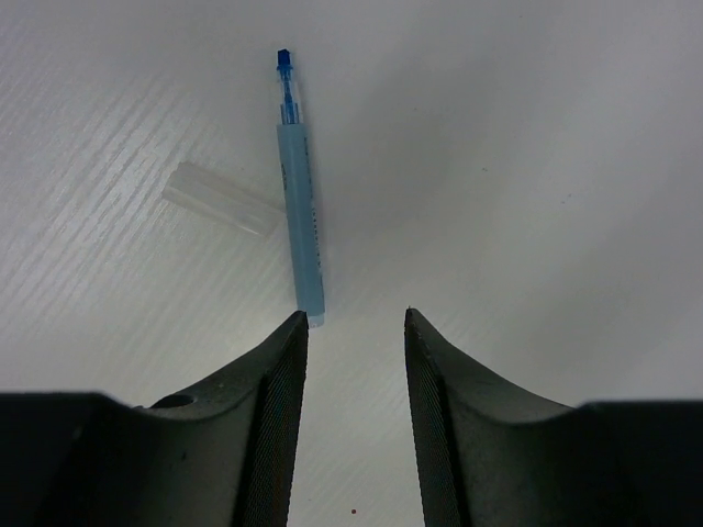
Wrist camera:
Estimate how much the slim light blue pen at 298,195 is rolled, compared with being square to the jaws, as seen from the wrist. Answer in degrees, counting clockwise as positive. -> -5
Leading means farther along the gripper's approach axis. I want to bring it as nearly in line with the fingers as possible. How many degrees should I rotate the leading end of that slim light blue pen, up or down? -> turn it 55° down
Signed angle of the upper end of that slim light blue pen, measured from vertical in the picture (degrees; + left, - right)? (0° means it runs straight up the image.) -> 6
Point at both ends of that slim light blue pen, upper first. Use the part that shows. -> 283,49 and 312,326
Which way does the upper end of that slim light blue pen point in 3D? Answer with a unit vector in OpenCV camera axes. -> [-0.08, -0.96, -0.26]
